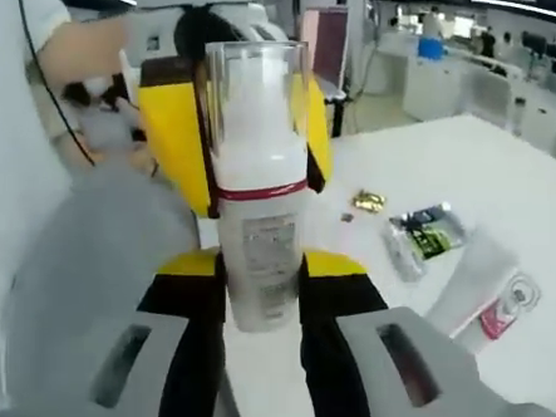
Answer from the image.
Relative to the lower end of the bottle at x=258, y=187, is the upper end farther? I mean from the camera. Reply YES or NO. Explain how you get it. Ends: upper x=252, y=41; lower x=265, y=330
Axis, lower to upper (right, down, forward): [-0.01, -0.88, -0.48]
Result: NO
